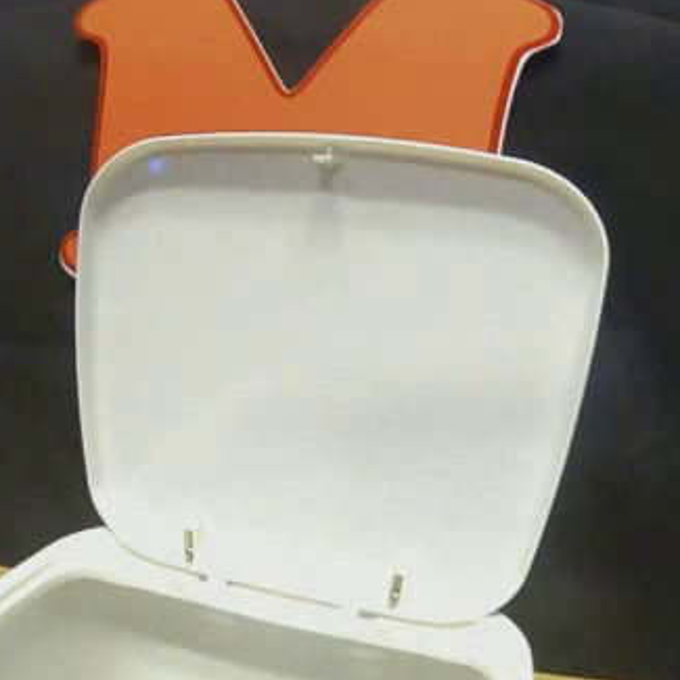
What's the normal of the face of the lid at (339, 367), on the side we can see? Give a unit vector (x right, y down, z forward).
x=-0.27, y=0.14, z=-0.95
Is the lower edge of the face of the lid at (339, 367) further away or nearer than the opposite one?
Further away.
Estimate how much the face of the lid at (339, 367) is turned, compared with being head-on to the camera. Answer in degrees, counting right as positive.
-16
